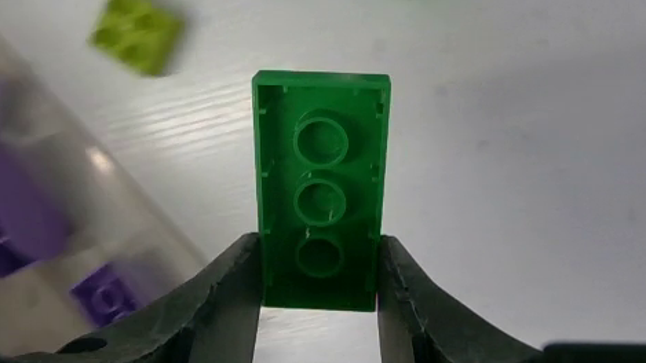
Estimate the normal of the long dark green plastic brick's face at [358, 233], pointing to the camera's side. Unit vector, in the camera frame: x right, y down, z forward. x=-0.06, y=0.39, z=-0.92
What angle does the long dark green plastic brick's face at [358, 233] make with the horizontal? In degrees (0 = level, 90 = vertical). 15°
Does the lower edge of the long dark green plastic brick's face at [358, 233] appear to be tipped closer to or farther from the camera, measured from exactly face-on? farther from the camera
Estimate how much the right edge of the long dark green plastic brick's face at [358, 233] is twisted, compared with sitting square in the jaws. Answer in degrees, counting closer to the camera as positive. 1
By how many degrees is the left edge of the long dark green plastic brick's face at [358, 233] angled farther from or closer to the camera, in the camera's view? 0°
